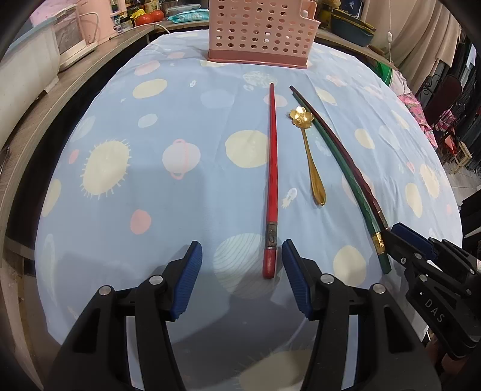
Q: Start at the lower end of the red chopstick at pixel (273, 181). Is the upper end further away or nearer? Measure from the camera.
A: further away
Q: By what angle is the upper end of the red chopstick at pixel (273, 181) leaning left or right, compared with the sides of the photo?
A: 1° right
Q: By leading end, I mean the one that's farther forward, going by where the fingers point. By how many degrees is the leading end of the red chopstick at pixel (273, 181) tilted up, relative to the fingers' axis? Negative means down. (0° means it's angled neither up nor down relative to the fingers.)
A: 47
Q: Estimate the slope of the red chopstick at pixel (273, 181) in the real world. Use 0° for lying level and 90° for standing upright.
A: 1°
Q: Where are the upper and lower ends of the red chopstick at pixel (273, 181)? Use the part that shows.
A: (271, 83) and (268, 279)
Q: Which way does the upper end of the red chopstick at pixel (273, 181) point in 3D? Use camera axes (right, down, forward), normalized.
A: (0.11, -0.88, 0.46)
